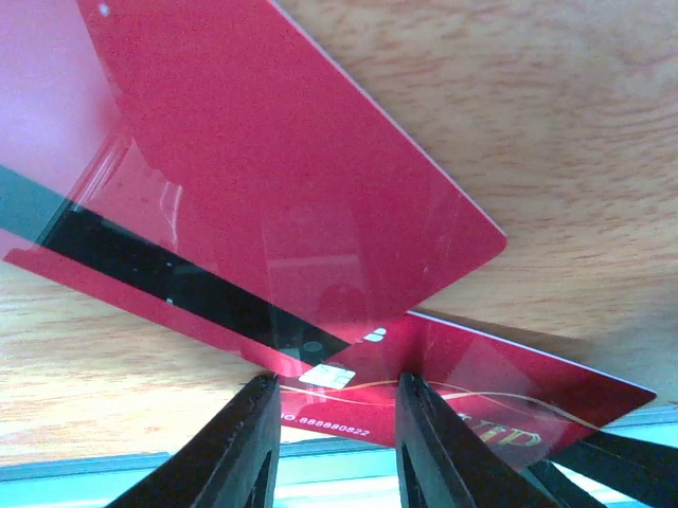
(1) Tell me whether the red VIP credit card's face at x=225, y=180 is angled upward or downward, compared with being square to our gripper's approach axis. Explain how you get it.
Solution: Normal (right, down, forward): [0.08, 0.70, -0.71]
Fingers: [0.01, -0.44, 0.90]
Result: Downward.
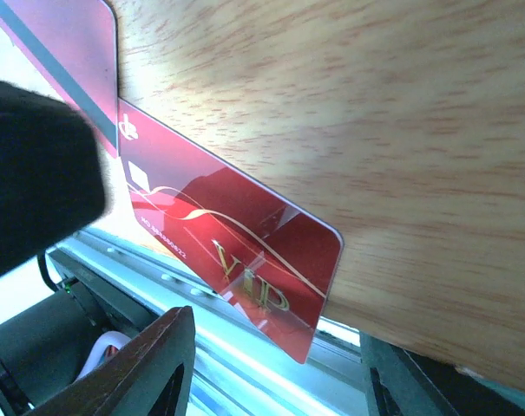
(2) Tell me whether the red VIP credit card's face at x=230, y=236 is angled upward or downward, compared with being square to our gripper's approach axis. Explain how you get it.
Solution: Normal (right, down, forward): [-0.68, 0.44, -0.59]
Fingers: [0.04, -0.44, 0.90]
Result: Downward.
